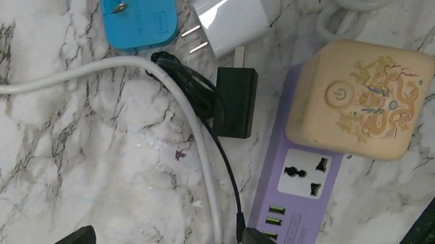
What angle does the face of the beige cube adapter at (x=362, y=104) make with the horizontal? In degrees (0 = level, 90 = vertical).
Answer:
3 degrees
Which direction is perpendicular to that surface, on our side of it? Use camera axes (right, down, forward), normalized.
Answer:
[0.01, -0.02, -1.00]
